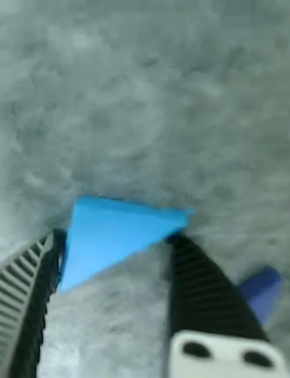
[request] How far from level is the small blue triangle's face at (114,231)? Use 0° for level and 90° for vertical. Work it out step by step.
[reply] Normal (right, down, forward): [0.14, 0.46, -0.88]
Up: [0.17, 0.47, -0.87]
Result: 2°
